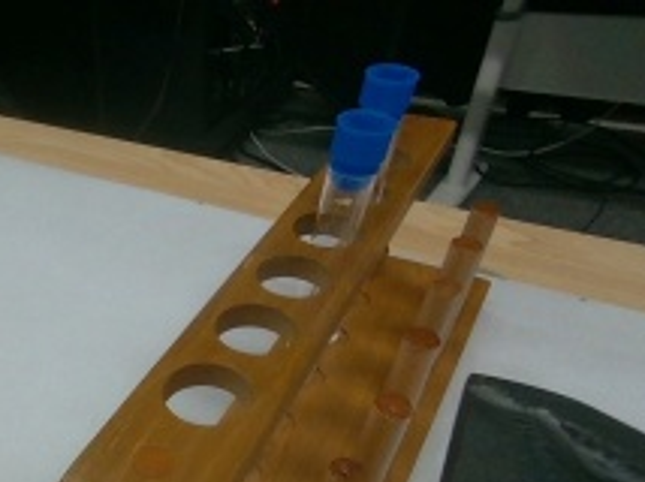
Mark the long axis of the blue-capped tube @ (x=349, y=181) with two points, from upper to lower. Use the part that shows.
(x=369, y=111) and (x=330, y=246)
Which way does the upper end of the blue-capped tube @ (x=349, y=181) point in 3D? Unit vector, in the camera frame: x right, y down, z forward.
[0.17, -0.73, -0.66]
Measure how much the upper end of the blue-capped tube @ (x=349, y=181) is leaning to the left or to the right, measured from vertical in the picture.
16 degrees to the right
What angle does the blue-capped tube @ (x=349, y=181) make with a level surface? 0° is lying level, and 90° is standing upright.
79 degrees
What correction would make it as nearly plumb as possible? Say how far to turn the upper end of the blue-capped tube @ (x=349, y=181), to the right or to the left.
turn it 4 degrees to the left
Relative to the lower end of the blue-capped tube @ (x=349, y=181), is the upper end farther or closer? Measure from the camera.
closer
